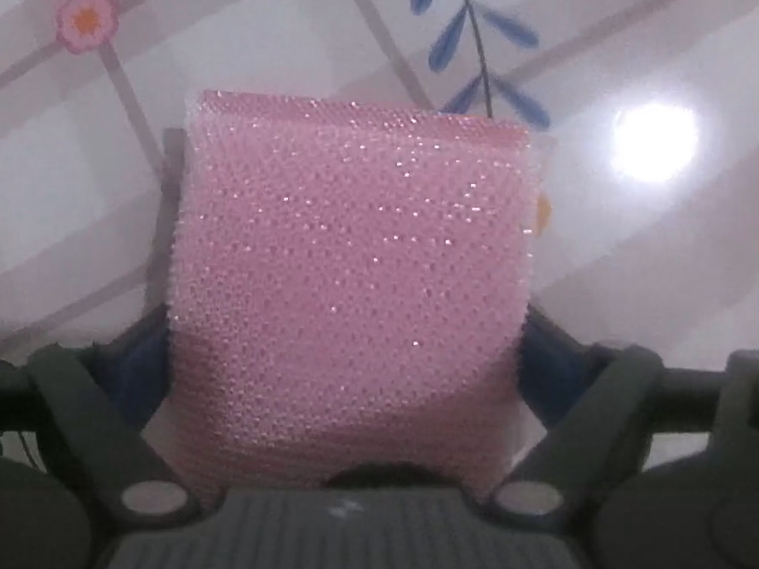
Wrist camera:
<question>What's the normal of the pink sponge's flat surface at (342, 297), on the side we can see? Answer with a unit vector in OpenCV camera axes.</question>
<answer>(-0.04, 0.07, -1.00)</answer>
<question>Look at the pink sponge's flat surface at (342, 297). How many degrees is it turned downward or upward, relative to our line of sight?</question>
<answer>5 degrees down</answer>
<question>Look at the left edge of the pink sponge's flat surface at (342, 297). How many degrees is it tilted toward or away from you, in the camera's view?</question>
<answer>6 degrees away</answer>
